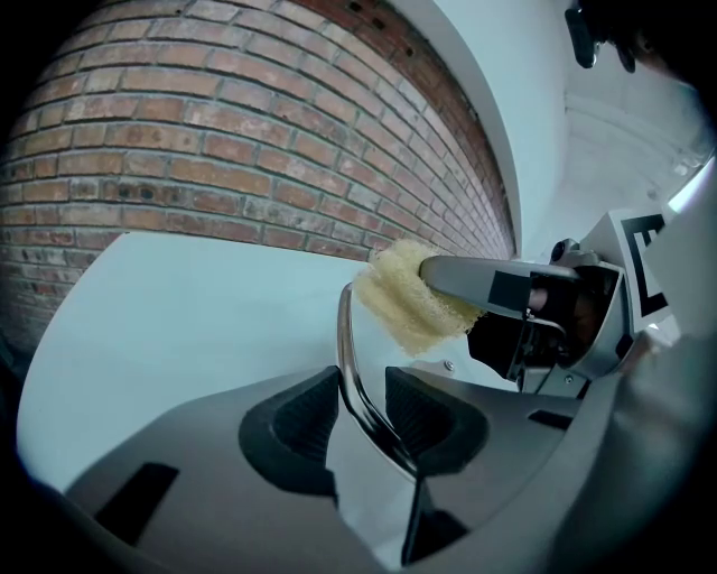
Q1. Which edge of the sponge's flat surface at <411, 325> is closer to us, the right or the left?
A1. The right edge.

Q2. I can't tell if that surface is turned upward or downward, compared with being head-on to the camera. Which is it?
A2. Downward.

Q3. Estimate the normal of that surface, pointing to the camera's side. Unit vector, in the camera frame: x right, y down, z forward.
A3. x=-0.42, y=0.25, z=-0.87

